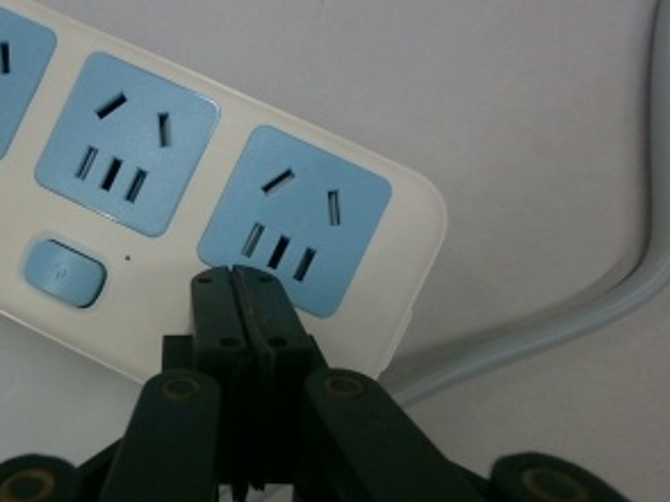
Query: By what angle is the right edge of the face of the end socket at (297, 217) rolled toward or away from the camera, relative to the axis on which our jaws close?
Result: Toward by 3°
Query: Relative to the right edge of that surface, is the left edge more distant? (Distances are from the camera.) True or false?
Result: False
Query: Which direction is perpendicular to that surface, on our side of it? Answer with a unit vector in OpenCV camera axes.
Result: x=0.23, y=-0.05, z=-0.97
